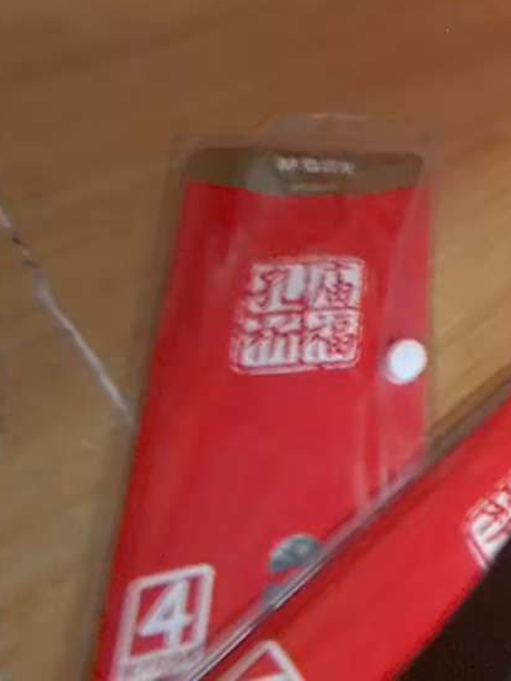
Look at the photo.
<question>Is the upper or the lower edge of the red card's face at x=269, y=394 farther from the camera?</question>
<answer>upper</answer>
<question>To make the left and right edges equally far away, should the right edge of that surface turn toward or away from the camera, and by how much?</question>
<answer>turn it 6° toward the camera</answer>
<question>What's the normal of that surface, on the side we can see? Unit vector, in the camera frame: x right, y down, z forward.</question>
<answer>[0.09, -0.41, -0.91]</answer>
